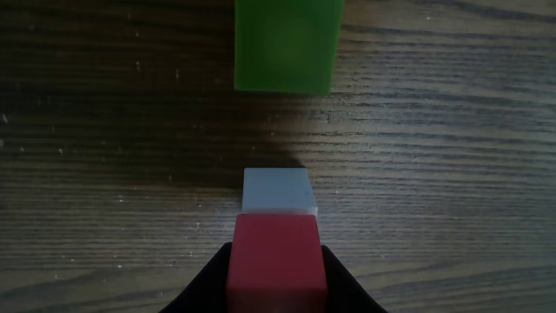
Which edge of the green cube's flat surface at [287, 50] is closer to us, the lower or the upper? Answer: upper
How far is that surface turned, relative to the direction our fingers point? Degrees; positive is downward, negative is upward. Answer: 7
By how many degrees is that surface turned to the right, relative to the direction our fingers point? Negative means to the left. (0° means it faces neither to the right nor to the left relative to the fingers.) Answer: 0
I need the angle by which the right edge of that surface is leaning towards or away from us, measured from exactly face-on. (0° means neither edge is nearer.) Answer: 1 deg towards
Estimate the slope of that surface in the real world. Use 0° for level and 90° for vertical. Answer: 9 deg
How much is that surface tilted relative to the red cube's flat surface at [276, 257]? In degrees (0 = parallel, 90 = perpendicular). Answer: 88 deg
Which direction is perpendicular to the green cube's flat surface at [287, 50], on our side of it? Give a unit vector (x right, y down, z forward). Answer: x=-0.04, y=0.56, z=-0.83
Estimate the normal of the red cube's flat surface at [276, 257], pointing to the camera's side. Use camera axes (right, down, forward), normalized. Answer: x=0.03, y=-0.84, z=-0.53
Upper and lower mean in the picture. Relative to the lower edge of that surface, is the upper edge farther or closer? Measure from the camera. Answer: farther
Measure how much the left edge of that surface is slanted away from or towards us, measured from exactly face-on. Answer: 2 deg towards
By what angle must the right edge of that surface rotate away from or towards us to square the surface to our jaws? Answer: turn it 2 deg towards us
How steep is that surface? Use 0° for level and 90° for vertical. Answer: 86 deg
